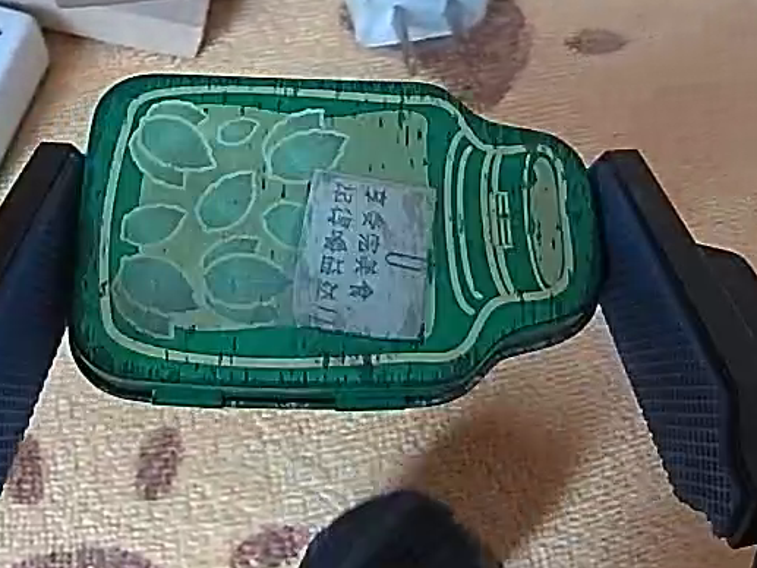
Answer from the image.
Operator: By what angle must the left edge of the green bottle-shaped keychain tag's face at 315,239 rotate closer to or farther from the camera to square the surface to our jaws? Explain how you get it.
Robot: Normal (right, down, forward): (0.08, -0.24, -0.97)
Line between the fingertips: (1.00, -0.01, 0.06)
Result: turn it farther from the camera by 1 deg
